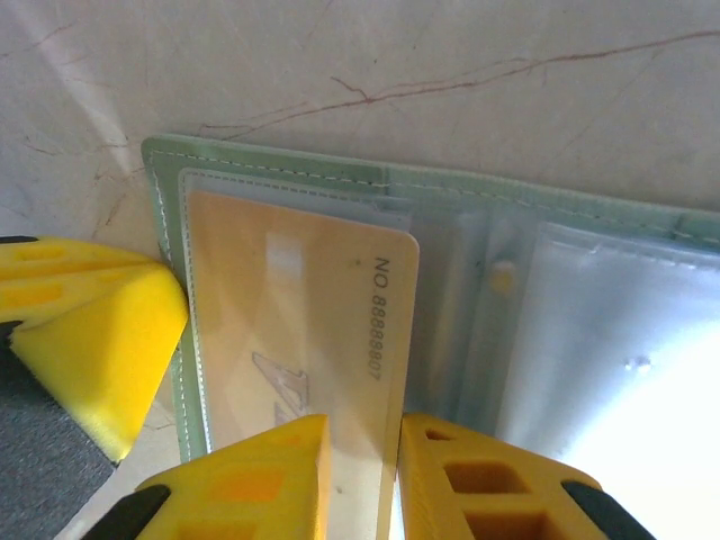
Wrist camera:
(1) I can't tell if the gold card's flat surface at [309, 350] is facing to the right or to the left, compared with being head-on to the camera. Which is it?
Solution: to the left
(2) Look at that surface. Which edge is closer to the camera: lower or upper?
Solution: the upper edge
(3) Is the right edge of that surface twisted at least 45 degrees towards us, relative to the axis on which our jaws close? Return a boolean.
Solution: false
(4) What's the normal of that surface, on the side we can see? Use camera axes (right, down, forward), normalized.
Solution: [-0.42, 0.30, -0.86]
